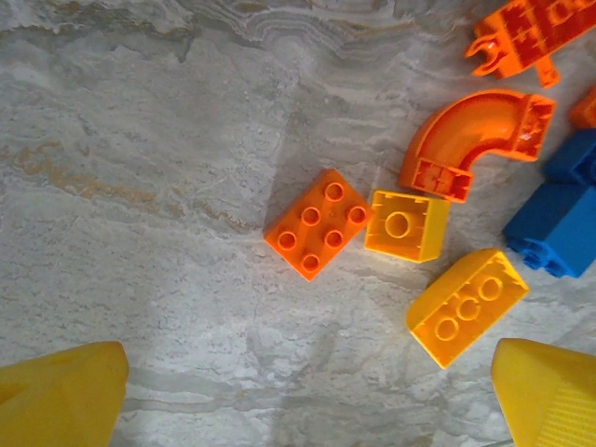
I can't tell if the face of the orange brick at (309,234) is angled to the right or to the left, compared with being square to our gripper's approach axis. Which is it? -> Right
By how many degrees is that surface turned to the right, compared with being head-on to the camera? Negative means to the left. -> 8
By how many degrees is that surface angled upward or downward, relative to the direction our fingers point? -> Up by 18 degrees
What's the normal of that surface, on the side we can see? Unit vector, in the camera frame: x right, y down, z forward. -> [0.11, 0.12, -0.99]
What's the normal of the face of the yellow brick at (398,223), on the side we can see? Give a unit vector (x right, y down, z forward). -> [-0.53, -0.06, -0.85]
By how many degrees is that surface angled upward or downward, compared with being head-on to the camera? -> Up by 3 degrees
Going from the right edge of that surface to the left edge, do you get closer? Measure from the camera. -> No
